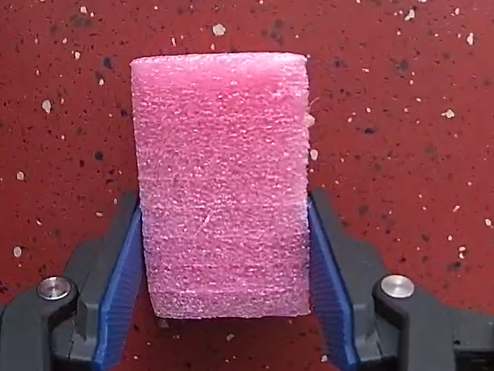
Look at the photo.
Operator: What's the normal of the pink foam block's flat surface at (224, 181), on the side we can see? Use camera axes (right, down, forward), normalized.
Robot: [0.00, 0.16, -0.99]
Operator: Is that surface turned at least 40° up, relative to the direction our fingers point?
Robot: no
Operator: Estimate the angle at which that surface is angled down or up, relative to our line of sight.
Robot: 9° down
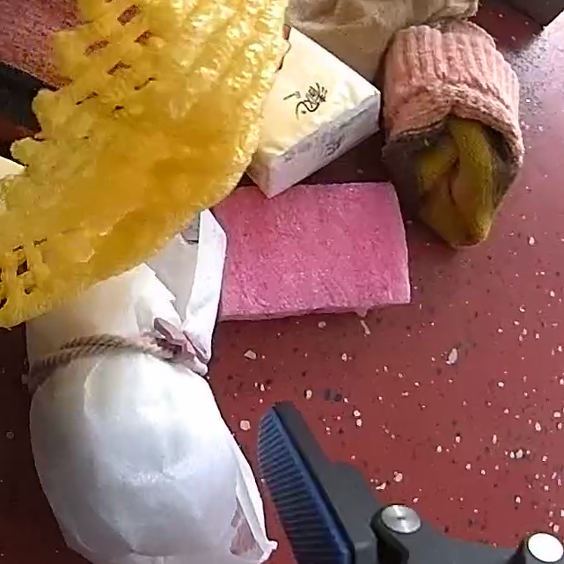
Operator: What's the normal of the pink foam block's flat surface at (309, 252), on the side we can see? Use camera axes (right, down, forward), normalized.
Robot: [0.32, -0.12, -0.94]
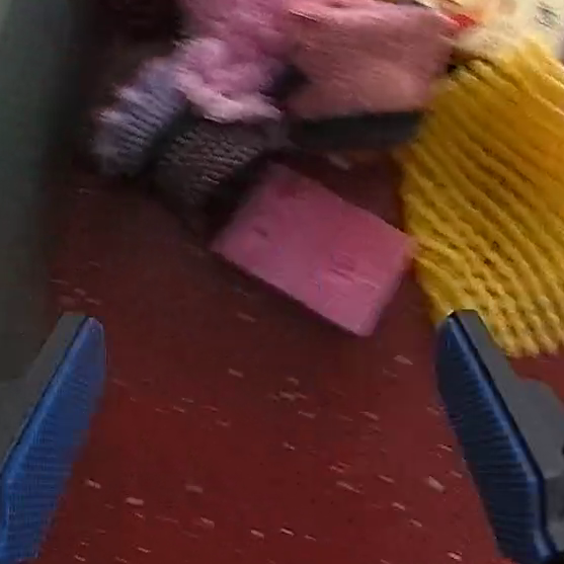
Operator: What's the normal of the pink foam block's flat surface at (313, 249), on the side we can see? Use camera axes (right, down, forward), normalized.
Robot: [-0.05, -0.09, -0.99]
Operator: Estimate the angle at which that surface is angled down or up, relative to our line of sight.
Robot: 8° up
